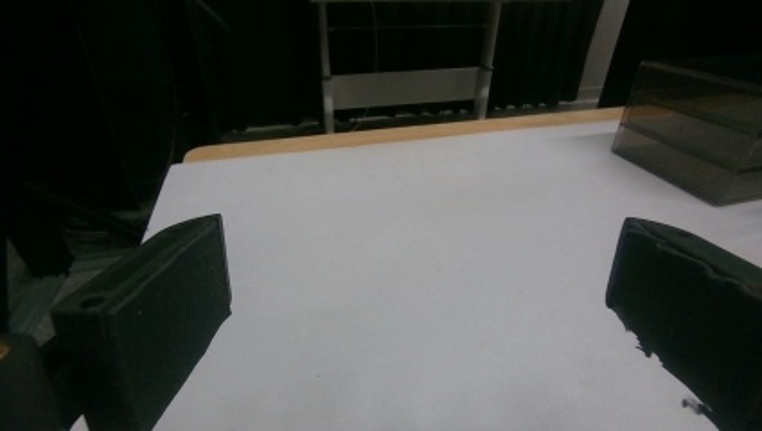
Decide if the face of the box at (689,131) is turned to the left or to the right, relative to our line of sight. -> to the left
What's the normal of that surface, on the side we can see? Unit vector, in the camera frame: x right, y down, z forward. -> x=-0.95, y=0.14, z=-0.26
